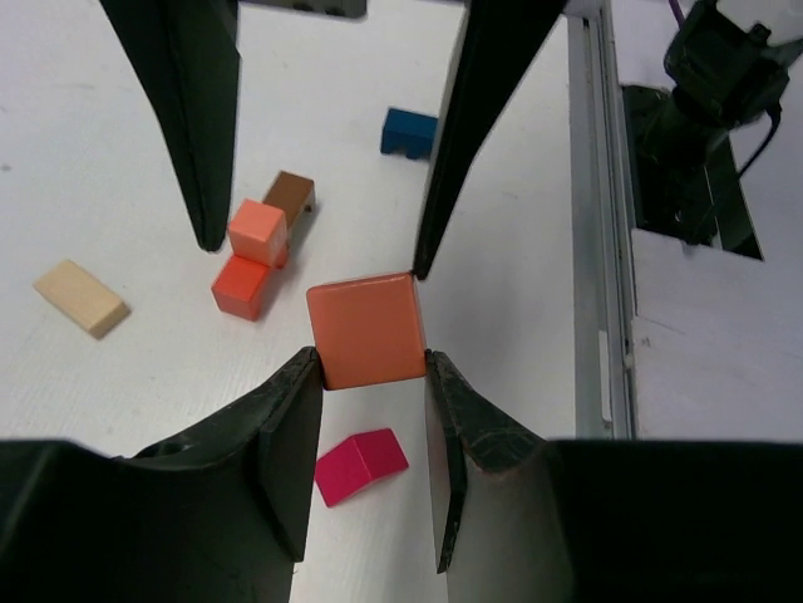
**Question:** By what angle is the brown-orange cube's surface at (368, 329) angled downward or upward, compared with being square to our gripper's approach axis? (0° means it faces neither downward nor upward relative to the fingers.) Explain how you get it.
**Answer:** Normal (right, down, forward): x=-0.03, y=0.11, z=-0.99
Fingers: x=0.00, y=-0.77, z=0.64
Result: 44 deg upward

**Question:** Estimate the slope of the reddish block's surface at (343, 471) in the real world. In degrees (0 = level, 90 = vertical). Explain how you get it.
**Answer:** Normal (right, down, forward): x=-0.54, y=-0.12, z=-0.83
Up: x=0.11, y=-0.50, z=-0.86
Result: 44 deg

